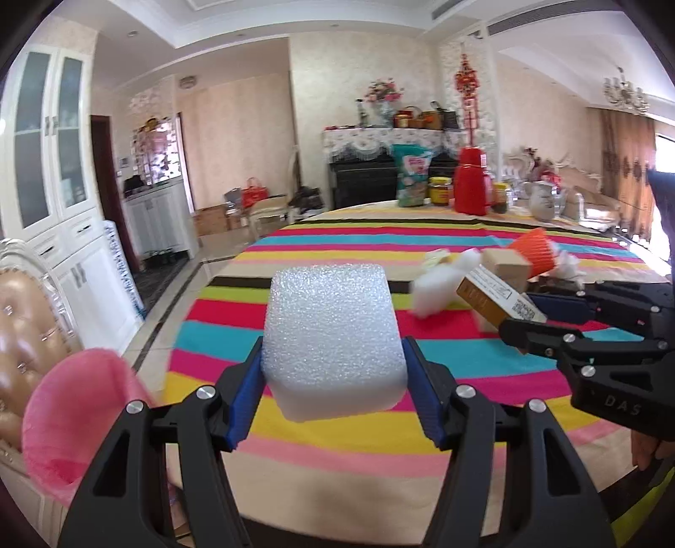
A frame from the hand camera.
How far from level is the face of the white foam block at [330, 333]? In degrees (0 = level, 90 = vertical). 23 deg.
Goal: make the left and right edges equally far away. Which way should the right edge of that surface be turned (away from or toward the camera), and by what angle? 0 deg.
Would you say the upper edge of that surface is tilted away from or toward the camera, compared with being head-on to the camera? Away.
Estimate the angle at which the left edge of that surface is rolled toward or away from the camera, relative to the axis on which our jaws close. 0 deg.
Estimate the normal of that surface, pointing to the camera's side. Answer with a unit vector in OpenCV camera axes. x=0.02, y=-0.65, z=-0.76
